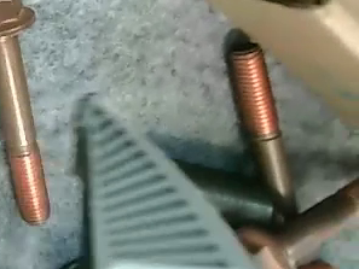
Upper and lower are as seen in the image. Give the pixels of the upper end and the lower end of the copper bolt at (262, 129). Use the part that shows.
(239, 46) and (287, 217)

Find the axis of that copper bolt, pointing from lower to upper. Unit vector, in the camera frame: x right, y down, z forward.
(-0.24, -0.87, -0.44)

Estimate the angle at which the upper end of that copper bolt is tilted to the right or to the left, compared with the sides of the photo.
to the left by 16 degrees

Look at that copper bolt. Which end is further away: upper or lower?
the lower end

